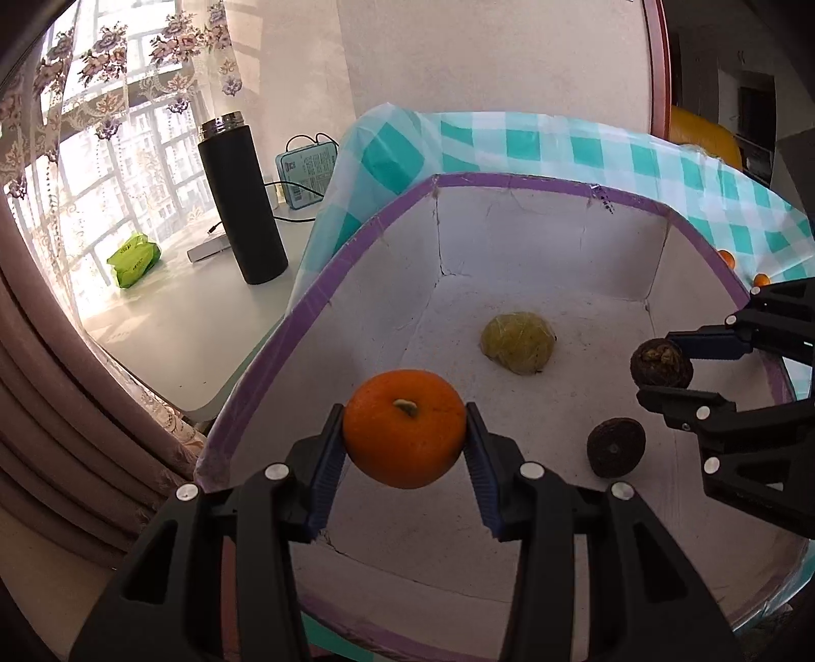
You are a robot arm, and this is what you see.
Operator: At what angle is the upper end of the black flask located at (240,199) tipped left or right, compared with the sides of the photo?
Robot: left by 18°
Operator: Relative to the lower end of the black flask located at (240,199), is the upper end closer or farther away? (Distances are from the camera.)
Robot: closer
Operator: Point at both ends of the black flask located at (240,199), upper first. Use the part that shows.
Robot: (217,117) and (269,280)
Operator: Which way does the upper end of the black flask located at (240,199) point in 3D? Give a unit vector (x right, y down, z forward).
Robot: [-0.12, -0.76, -0.64]
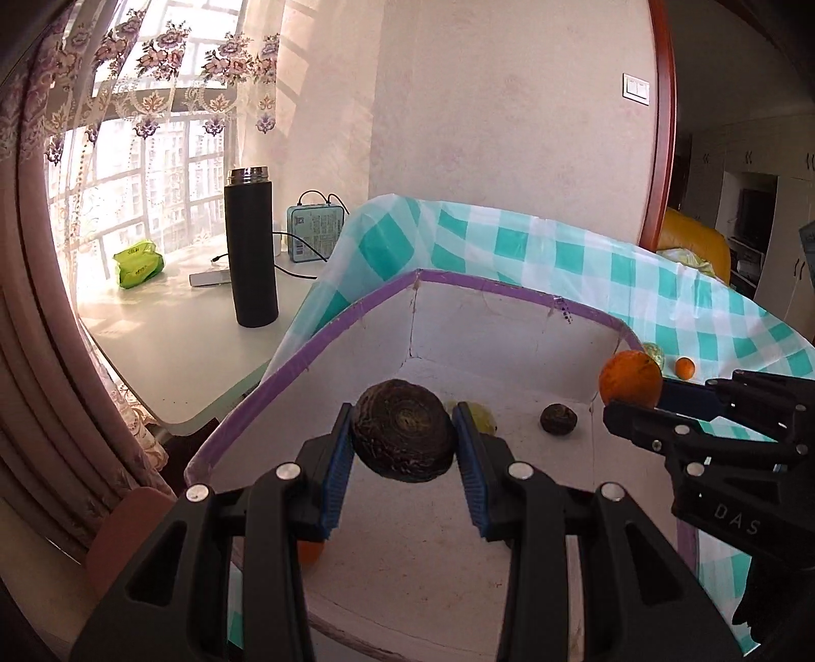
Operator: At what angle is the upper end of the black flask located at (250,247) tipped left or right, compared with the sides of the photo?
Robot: left by 3°
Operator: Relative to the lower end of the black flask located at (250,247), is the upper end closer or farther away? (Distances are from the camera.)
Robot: closer
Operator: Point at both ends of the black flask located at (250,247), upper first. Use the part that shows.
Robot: (249,167) and (258,326)
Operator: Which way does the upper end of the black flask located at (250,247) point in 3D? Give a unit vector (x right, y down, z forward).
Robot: [0.09, -0.88, -0.47]
